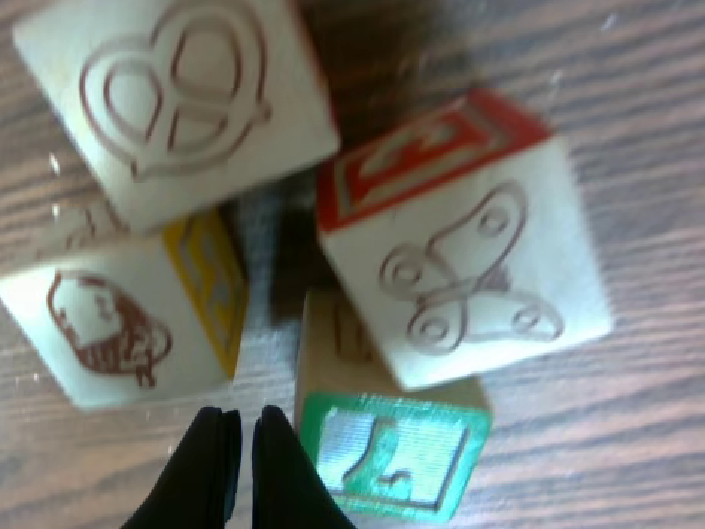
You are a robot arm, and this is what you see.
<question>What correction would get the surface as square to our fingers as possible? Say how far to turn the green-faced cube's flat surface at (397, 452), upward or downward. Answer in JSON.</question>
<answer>{"turn": "up", "degrees": 1}</answer>
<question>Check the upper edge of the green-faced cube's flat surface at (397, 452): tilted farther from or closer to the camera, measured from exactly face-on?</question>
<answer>closer</answer>
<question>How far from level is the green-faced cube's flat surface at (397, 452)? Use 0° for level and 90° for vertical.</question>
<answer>3 deg</answer>
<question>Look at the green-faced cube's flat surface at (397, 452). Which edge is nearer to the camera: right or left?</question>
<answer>the left edge</answer>
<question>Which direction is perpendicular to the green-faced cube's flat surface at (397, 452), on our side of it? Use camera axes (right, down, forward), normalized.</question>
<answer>[0.07, 0.45, -0.89]</answer>
